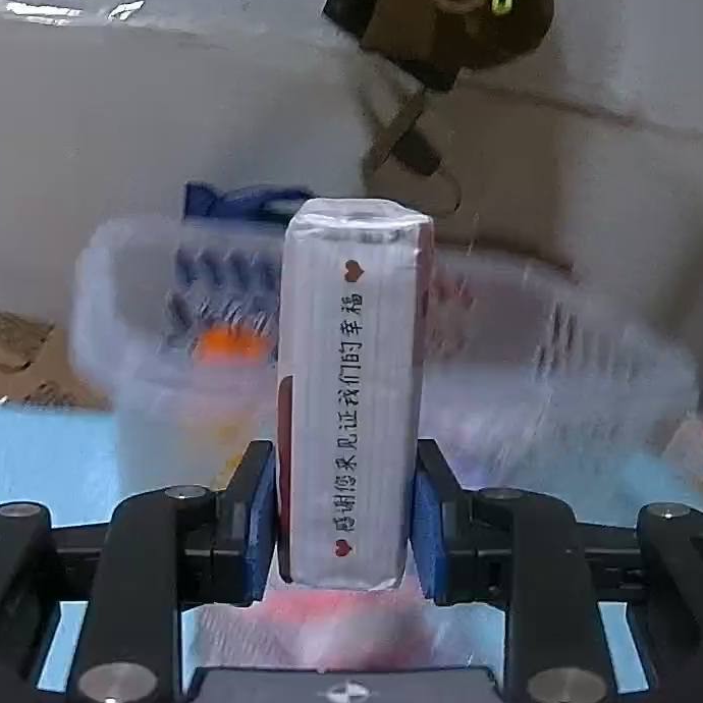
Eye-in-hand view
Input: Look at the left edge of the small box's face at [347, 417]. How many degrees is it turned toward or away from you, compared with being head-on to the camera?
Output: 2 degrees away from me
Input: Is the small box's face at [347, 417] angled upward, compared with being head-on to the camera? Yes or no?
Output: No
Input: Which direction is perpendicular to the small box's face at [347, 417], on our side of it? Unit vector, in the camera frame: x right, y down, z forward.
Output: (-0.02, 0.24, -0.97)
